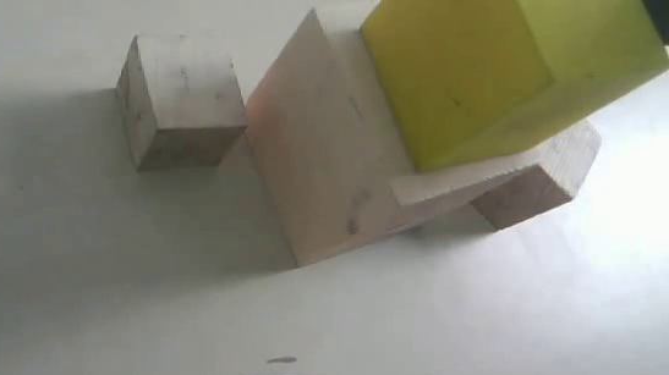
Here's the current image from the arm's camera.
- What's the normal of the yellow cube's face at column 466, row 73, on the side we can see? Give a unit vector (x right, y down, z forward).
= (-0.79, 0.19, -0.59)
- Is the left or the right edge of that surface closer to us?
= right
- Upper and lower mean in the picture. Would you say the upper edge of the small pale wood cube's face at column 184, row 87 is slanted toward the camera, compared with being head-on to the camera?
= no
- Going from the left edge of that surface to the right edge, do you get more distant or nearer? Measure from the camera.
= more distant
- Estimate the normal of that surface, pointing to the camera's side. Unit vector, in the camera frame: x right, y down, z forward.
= (0.48, -0.38, -0.79)
